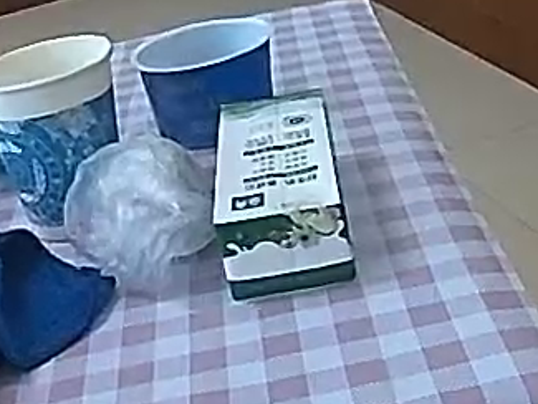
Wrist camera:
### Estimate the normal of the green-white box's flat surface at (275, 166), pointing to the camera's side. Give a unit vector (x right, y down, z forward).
x=-0.18, y=-0.87, z=-0.46

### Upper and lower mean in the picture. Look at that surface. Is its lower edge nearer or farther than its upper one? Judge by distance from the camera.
Nearer.

